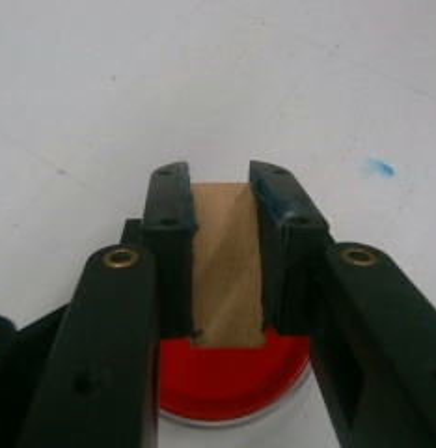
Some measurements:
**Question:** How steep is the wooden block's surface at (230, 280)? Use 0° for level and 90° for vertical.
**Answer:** 5 degrees

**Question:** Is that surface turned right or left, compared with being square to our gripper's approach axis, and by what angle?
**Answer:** 0 degrees

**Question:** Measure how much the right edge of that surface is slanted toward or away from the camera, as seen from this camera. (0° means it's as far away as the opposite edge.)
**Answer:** 4 degrees away

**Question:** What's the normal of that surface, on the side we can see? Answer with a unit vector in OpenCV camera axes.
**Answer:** [0.04, -0.26, -0.96]

